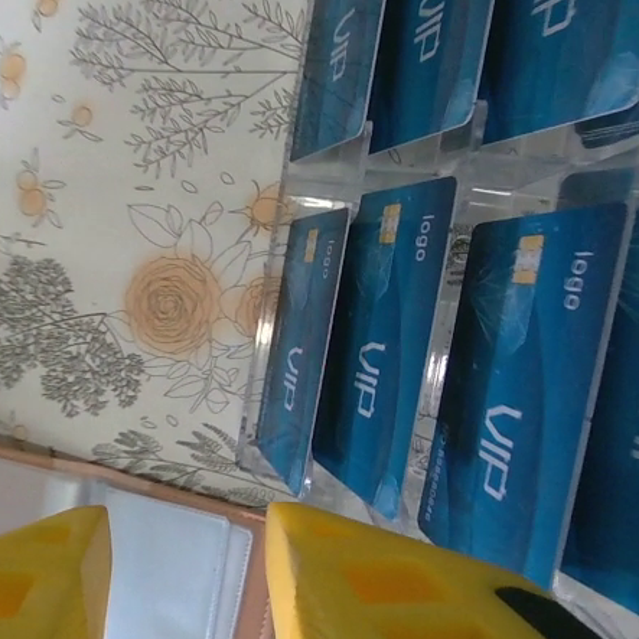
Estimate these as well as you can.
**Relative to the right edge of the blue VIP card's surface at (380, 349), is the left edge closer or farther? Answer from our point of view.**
farther

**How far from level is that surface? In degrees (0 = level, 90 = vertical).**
58 deg

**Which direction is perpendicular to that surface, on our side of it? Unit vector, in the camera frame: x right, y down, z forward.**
x=-0.87, y=-0.10, z=-0.48

